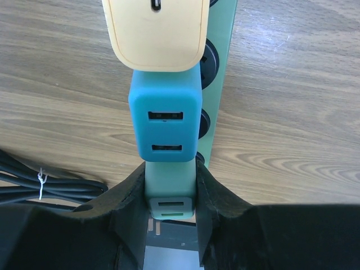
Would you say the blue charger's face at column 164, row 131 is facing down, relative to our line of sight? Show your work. Normal (right, down, forward): x=0.01, y=0.73, z=-0.68
Result: Yes.
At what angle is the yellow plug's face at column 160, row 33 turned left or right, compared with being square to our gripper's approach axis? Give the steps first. Normal (right, down, forward): x=0.01, y=0.72, z=-0.69
Fingers: x=0.00, y=-0.76, z=0.65
Result: Right by 1 degree.
